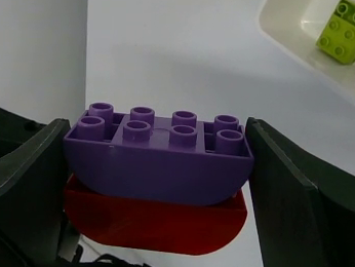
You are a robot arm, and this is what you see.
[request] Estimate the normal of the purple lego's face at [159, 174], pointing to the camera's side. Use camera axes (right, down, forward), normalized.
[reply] (-0.03, 0.42, -0.91)
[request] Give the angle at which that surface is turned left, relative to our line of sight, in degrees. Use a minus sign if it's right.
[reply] 5
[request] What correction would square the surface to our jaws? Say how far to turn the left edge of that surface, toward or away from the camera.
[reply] Turn it 4 deg toward the camera
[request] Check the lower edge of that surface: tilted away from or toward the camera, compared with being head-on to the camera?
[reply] Away
